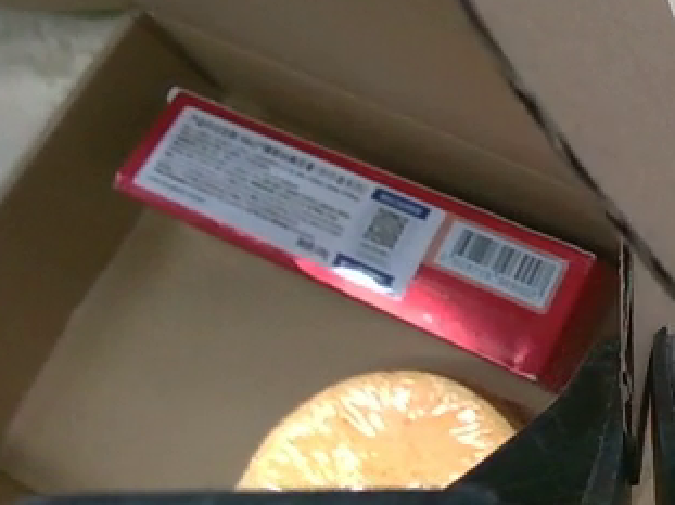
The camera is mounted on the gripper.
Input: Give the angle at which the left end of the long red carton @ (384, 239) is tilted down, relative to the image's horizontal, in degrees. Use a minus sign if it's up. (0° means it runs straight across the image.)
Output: -23
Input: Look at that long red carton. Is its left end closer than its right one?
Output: Nope
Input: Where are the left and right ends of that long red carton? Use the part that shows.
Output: (139, 133) and (597, 332)
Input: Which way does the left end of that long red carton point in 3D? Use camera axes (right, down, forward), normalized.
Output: [-0.76, -0.36, 0.54]
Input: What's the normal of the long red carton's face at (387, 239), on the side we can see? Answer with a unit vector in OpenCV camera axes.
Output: [-0.45, -0.31, -0.84]
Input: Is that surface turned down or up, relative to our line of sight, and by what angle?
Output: Up by 21°
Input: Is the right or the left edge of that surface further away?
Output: The left edge
